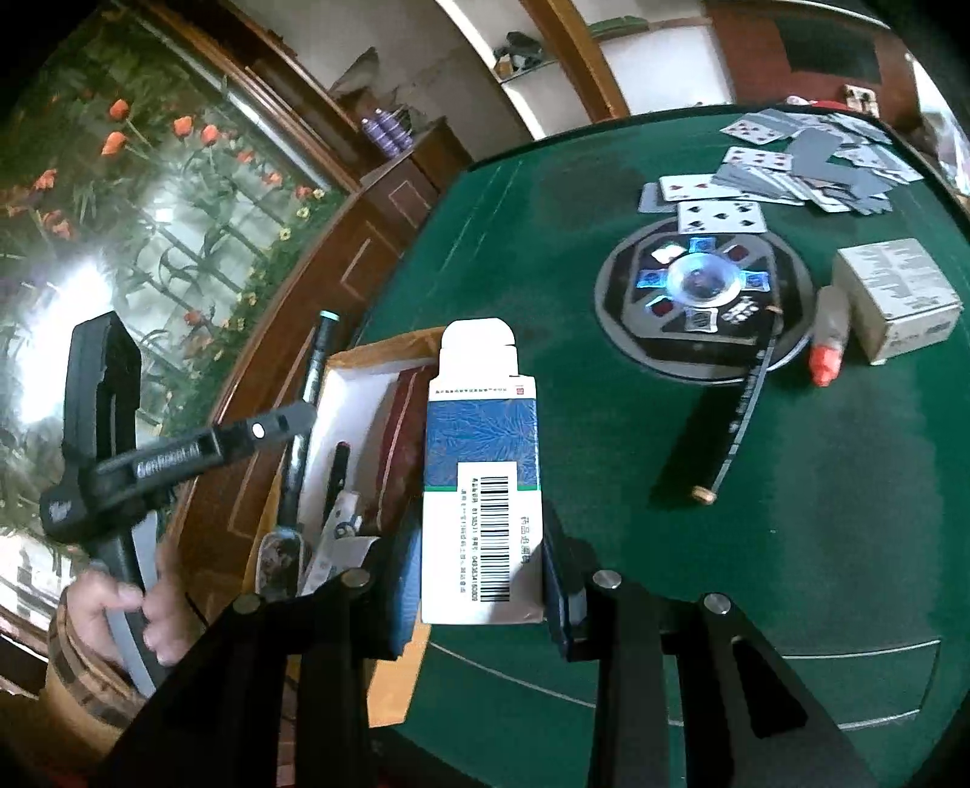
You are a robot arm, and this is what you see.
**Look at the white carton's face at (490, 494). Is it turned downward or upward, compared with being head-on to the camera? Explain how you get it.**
Normal (right, down, forward): x=-0.04, y=-0.42, z=-0.91
Result: Up.

